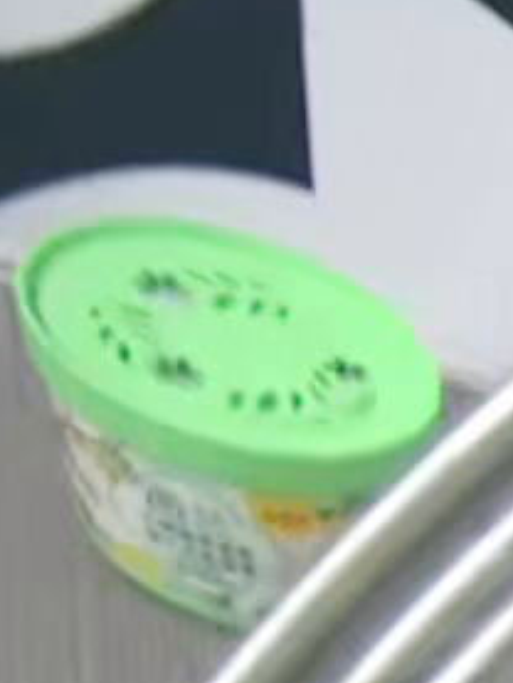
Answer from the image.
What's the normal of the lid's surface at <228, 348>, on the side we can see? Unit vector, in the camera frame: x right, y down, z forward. [0.00, -0.78, -0.63]
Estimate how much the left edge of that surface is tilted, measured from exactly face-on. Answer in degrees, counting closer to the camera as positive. 0
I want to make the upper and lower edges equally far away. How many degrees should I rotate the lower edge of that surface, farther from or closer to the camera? turn it 51 degrees farther from the camera
